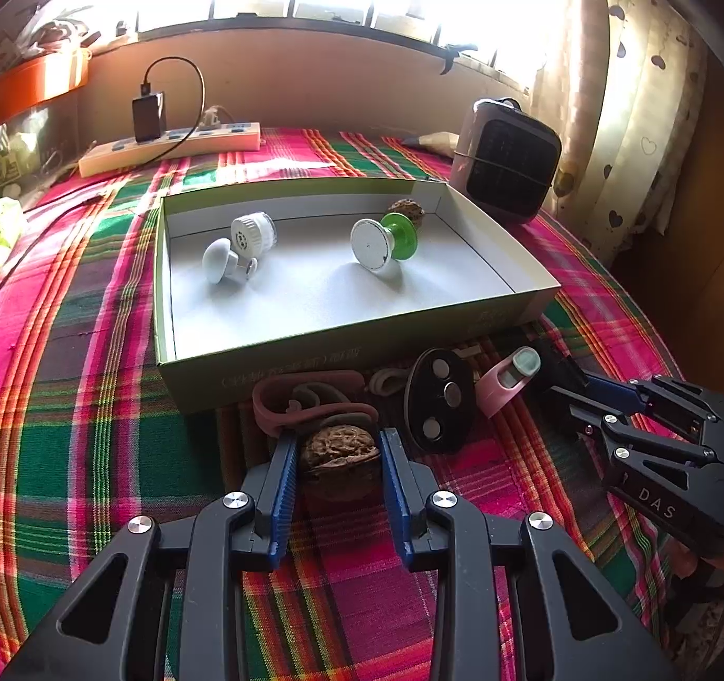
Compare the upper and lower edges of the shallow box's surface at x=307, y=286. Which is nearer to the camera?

The lower edge.

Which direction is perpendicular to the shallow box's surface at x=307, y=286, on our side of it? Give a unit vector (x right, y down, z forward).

x=0.22, y=-0.63, z=-0.75

